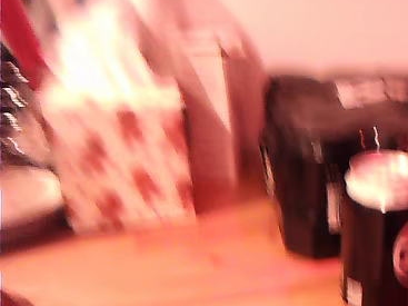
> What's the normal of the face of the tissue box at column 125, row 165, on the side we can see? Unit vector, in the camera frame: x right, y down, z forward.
[0.05, 0.31, -0.95]
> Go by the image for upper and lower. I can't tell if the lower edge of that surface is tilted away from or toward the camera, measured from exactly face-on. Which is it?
Away from the camera
